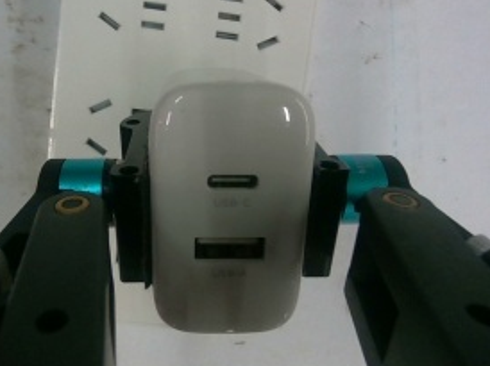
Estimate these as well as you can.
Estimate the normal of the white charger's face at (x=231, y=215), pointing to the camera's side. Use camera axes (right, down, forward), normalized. [0.15, 0.29, -0.95]
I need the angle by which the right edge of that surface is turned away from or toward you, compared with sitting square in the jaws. 1° toward
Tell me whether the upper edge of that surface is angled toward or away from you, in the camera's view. Toward
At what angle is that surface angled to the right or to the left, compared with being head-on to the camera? 7° right
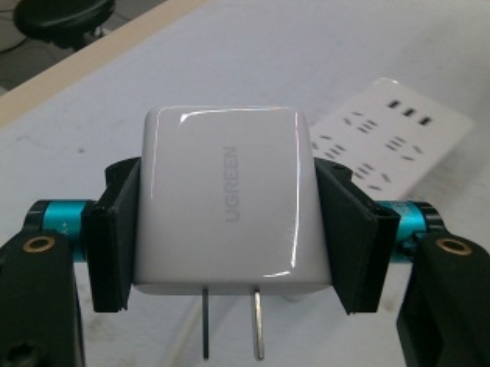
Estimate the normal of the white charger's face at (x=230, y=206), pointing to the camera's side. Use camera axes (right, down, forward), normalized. [0.13, -0.38, -0.92]
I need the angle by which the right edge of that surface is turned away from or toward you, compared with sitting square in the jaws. 1° toward
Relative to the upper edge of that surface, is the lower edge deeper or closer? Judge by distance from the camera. Closer
